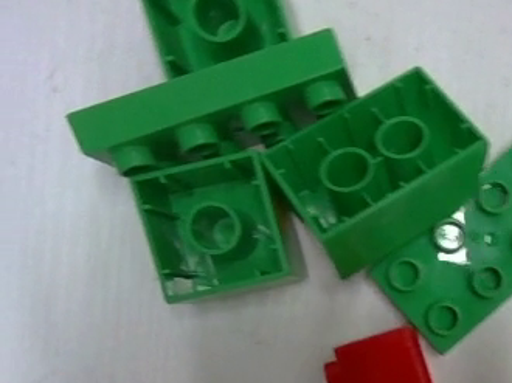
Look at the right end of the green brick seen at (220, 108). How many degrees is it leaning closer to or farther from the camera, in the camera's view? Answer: Closer by 11 degrees.
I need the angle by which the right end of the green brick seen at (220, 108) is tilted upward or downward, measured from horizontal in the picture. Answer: Up by 18 degrees.
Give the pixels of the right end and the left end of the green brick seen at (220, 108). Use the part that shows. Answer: (345, 67) and (83, 153)
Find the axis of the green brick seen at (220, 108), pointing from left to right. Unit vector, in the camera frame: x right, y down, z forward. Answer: (0.91, -0.36, -0.18)
